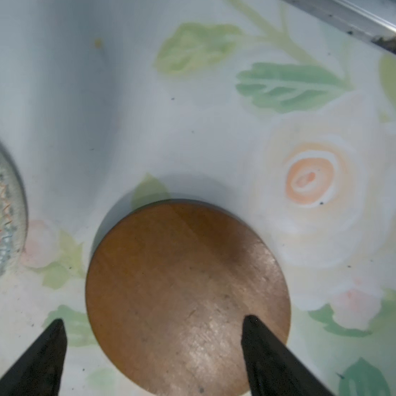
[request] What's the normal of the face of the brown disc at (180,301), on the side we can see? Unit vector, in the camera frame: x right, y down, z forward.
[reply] [0.01, 0.18, -0.98]
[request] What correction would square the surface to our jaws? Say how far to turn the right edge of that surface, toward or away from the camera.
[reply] turn it away from the camera by 11 deg
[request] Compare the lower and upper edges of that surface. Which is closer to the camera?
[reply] the upper edge
